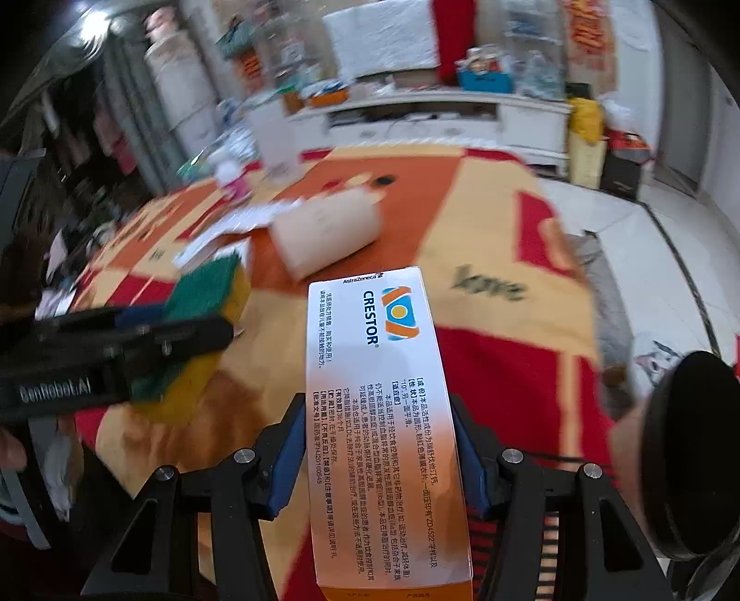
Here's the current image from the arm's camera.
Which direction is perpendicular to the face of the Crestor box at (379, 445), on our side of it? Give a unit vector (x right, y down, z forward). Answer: [-0.15, -0.61, -0.77]
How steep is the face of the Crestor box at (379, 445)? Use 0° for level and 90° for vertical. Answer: 5°
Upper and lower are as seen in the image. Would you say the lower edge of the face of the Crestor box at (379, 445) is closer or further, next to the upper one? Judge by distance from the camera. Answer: closer
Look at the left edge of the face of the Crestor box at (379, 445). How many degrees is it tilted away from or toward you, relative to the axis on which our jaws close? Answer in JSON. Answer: {"direction": "away", "degrees": 9}
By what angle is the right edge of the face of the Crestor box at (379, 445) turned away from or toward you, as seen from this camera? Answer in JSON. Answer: {"direction": "toward", "degrees": 7}
